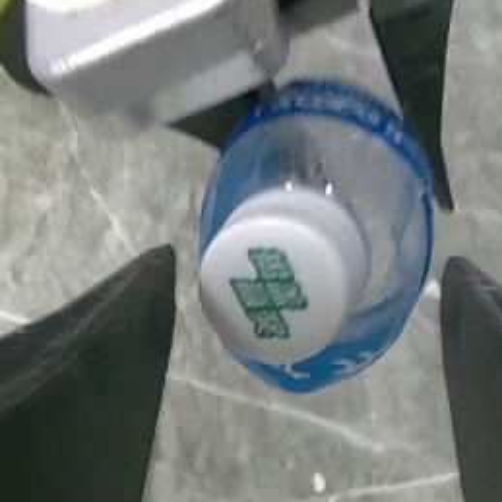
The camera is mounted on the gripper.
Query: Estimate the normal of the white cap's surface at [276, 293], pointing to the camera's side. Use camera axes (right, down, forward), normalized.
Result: [-0.21, 0.33, -0.92]
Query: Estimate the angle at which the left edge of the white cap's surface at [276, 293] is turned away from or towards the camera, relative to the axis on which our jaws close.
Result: 5° away from the camera
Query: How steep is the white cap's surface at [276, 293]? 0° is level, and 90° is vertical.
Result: 44°
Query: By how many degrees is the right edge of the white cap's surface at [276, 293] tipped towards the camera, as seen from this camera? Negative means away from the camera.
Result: 11
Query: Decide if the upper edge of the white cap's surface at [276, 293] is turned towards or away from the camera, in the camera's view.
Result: towards the camera
